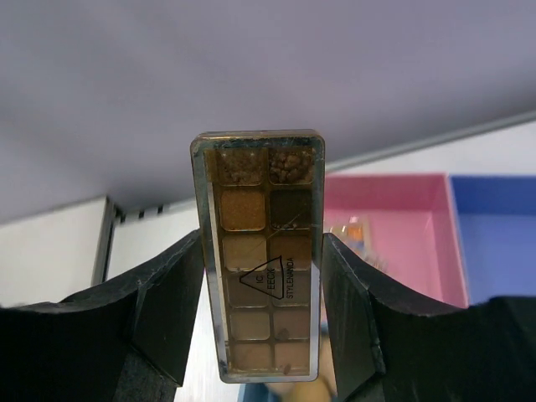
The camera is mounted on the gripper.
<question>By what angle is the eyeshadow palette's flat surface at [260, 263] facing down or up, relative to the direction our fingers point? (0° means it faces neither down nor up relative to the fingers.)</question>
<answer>31 degrees up.</answer>
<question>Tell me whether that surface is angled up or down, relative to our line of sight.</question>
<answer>Down.</answer>
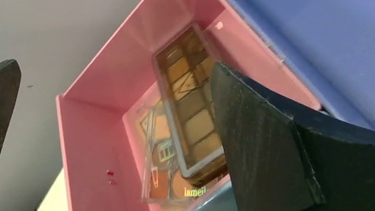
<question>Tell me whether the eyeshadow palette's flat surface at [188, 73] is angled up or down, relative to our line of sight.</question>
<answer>Up.</answer>
